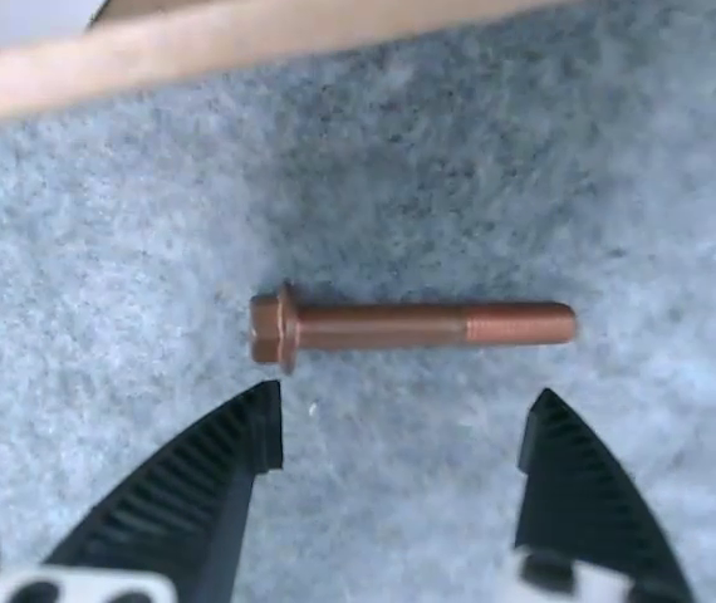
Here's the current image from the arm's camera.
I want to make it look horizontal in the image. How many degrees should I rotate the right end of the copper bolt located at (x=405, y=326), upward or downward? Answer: turn it downward by 2 degrees
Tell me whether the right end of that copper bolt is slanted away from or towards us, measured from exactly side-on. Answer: away from us
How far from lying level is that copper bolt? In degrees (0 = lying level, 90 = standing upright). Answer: 2 degrees
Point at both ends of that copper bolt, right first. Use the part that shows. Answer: (x=576, y=322) and (x=251, y=331)
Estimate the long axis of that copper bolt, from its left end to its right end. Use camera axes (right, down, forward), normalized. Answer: (0.99, -0.02, 0.15)
